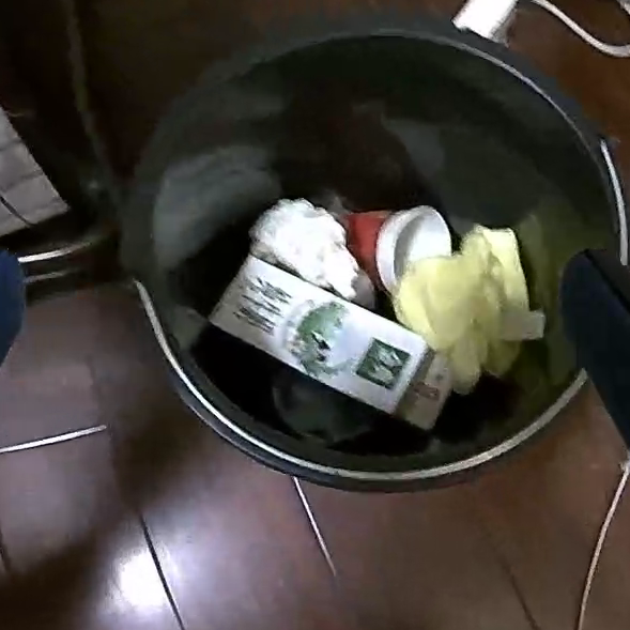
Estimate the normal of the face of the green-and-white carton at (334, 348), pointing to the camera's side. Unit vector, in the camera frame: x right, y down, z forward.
x=-0.12, y=-0.27, z=-0.96
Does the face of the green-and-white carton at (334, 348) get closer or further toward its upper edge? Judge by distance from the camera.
further
